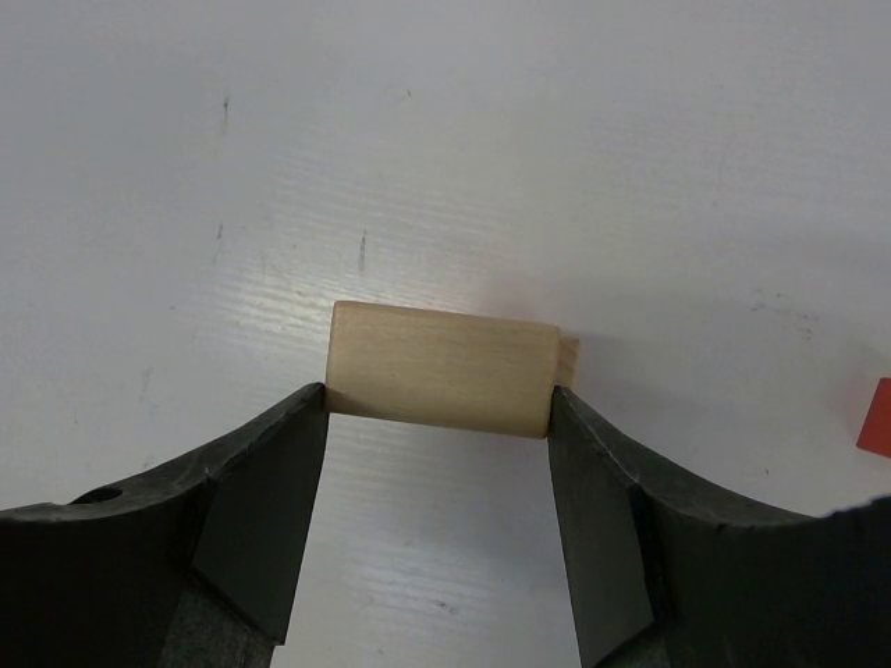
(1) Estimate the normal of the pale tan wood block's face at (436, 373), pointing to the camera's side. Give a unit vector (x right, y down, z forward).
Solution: x=-0.09, y=0.05, z=-0.99
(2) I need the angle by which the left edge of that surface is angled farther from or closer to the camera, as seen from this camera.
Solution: farther by 6 deg
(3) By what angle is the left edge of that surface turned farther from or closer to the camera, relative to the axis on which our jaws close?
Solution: farther by 3 deg
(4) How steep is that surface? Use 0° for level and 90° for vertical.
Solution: 3 deg
